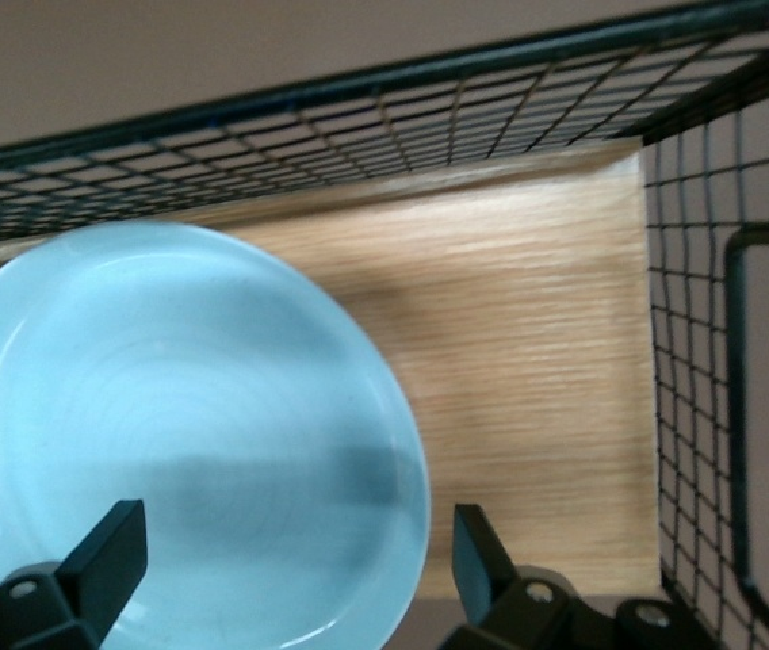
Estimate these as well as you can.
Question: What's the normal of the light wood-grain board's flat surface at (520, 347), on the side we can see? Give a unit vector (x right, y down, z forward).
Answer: [-0.08, 0.17, -0.98]

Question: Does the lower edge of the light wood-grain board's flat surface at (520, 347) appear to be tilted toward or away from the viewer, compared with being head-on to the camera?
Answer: Away.

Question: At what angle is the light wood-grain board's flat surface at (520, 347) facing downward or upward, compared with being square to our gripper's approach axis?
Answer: 4 deg down.

